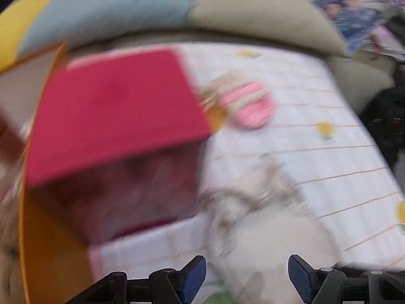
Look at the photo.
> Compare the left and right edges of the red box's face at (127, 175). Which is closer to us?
The left edge.
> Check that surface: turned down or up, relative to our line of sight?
Down.
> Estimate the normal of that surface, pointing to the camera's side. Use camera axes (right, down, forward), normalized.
(0.32, 0.73, -0.61)
